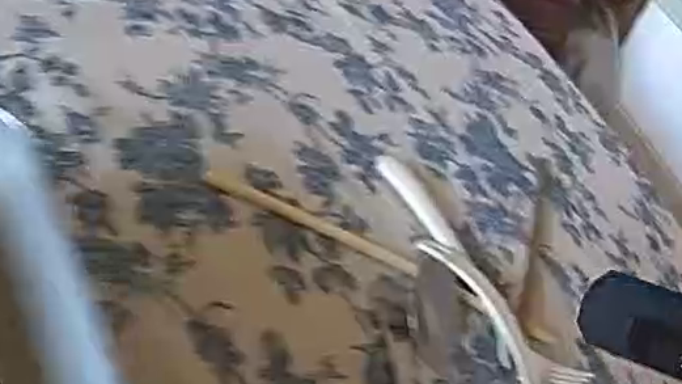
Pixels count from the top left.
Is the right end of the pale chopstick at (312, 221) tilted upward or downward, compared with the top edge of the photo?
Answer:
Downward.
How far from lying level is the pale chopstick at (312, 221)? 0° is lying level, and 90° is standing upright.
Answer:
0 deg.
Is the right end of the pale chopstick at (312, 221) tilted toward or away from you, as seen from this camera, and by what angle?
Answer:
Away from me by 17 deg.
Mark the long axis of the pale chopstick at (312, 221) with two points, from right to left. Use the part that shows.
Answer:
(416, 270) and (206, 175)
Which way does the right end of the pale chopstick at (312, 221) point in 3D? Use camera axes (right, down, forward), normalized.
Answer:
x=0.87, y=0.38, z=0.30
